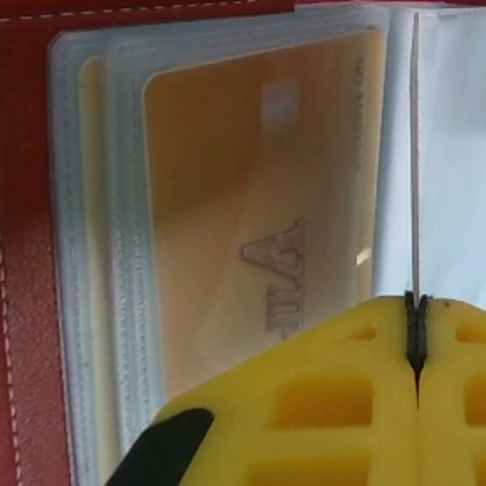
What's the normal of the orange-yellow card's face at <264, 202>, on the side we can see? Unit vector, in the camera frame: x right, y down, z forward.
(0.57, 0.41, -0.71)
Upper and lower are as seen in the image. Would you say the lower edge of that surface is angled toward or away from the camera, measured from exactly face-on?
away
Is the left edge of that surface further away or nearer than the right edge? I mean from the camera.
nearer
